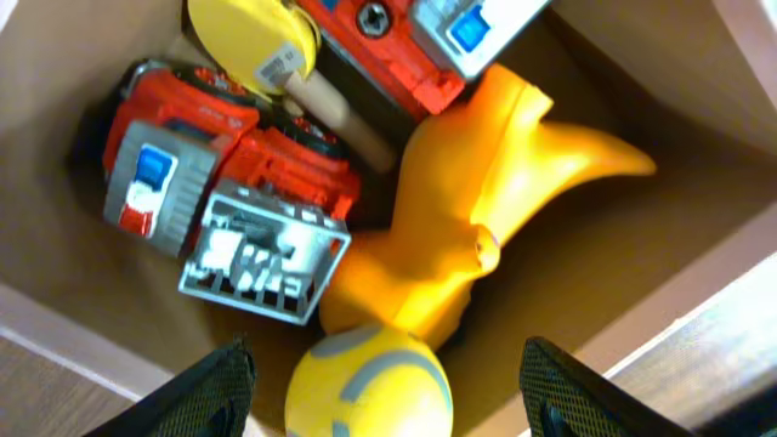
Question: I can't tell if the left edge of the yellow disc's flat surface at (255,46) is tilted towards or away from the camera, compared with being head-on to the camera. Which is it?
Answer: Away.

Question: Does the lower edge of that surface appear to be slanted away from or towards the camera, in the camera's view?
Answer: Away.

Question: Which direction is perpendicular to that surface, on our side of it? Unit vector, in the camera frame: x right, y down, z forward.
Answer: x=-0.23, y=0.74, z=-0.63

